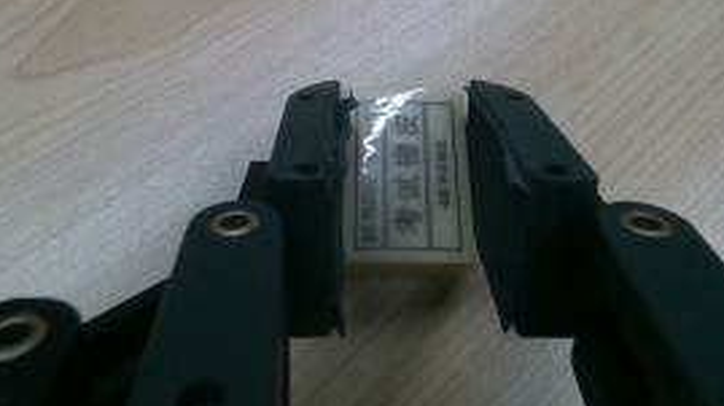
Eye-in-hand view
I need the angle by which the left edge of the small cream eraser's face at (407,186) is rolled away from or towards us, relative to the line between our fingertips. 2° towards
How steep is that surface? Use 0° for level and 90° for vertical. 3°
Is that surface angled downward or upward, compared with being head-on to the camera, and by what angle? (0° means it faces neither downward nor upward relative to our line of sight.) 23° up
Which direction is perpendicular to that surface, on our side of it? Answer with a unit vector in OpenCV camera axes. [0.06, -0.36, -0.93]
